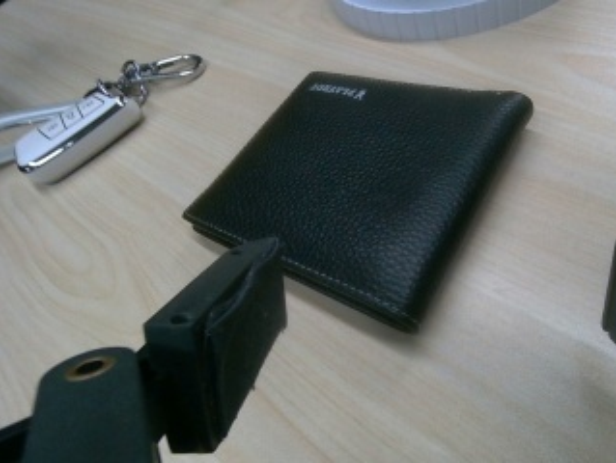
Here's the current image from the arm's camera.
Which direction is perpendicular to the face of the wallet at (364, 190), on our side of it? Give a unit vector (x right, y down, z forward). x=-0.43, y=-0.50, z=-0.75
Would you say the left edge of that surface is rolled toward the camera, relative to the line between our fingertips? no
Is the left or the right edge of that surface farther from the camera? the left edge
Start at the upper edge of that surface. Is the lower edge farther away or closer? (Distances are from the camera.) closer
